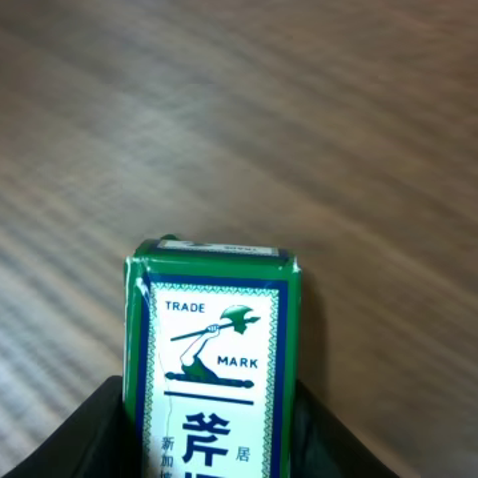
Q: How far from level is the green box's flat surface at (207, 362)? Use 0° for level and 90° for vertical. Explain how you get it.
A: Normal (right, down, forward): (0.00, -0.01, -1.00)
Up: (-0.08, -0.08, -0.99)
Result: 6 degrees
